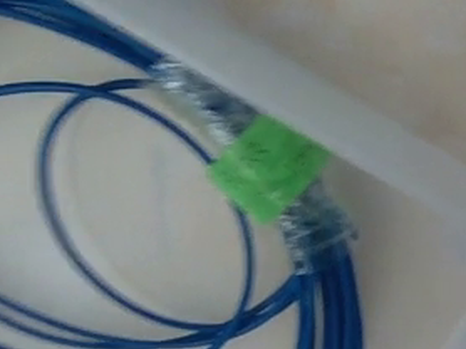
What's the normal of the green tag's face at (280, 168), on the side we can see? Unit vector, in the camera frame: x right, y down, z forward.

(-0.02, -0.01, -1.00)

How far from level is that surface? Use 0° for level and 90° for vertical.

15°

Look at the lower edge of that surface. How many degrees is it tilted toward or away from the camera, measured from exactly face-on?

toward the camera by 1°

